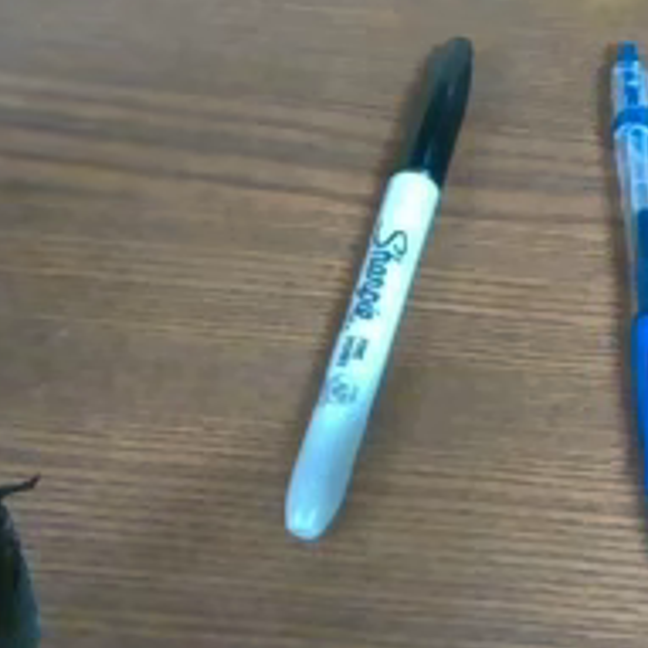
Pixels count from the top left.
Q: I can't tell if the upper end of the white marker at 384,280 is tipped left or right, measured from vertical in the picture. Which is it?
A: right
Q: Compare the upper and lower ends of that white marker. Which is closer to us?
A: lower
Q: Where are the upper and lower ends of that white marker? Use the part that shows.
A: 465,39 and 298,537
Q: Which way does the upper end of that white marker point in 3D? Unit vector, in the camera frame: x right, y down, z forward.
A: [0.29, -0.83, 0.48]
